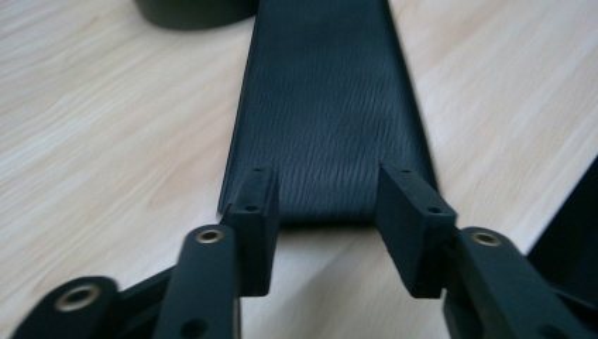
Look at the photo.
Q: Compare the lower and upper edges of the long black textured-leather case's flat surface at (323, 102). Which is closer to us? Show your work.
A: Normal (right, down, forward): (-0.10, -0.54, -0.84)
Result: lower
